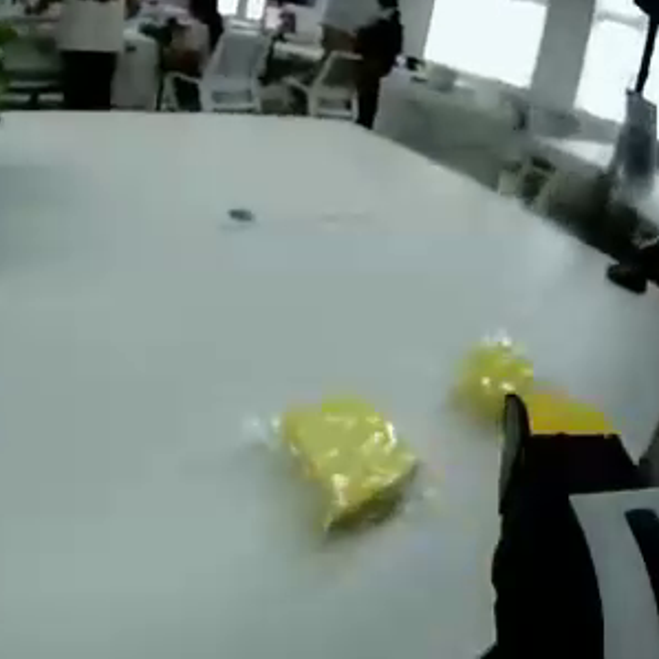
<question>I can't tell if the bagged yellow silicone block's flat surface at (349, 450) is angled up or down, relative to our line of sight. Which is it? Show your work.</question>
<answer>Normal (right, down, forward): x=0.25, y=-0.74, z=-0.62
Result: Up</answer>
